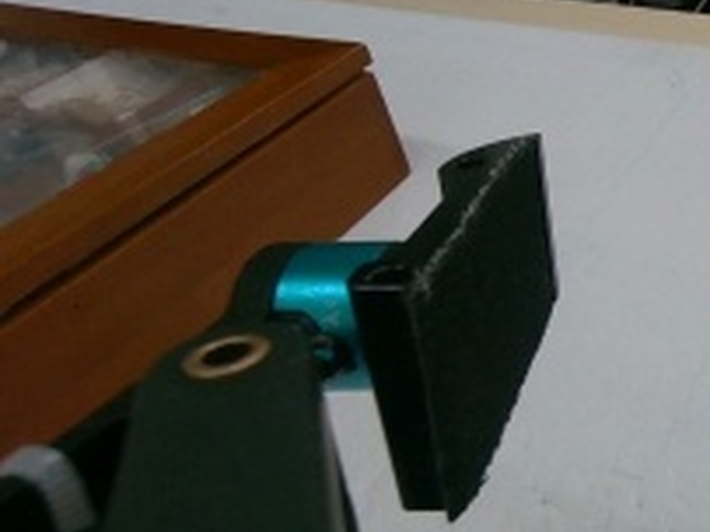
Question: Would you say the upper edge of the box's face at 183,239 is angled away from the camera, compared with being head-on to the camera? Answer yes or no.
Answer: no

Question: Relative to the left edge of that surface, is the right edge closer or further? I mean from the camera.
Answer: further

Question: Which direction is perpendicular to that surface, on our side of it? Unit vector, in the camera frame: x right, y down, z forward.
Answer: x=0.72, y=0.18, z=-0.67

